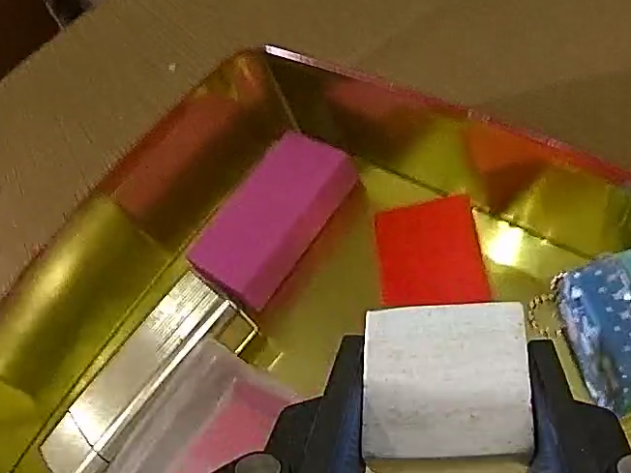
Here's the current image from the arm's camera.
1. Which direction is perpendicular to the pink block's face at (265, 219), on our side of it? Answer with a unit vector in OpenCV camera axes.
x=-0.31, y=-0.50, z=-0.81
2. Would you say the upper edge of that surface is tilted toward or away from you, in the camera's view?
away from me
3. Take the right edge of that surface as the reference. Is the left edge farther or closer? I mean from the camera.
farther
